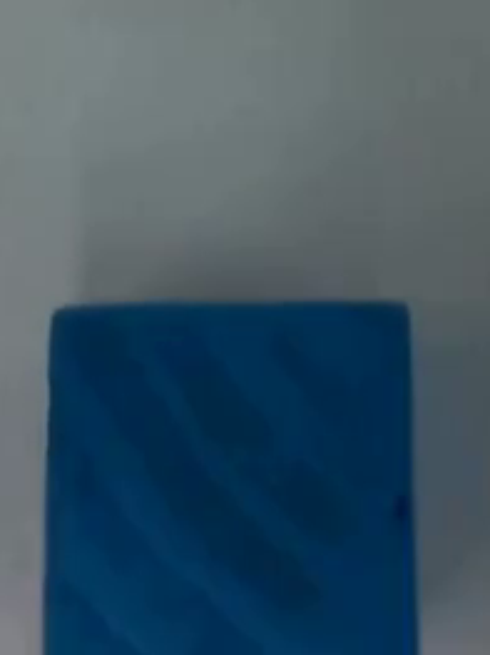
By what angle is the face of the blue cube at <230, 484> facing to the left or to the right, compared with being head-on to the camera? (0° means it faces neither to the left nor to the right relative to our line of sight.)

Left by 1 deg

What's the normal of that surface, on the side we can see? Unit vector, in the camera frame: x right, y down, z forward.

(-0.01, -0.06, -1.00)

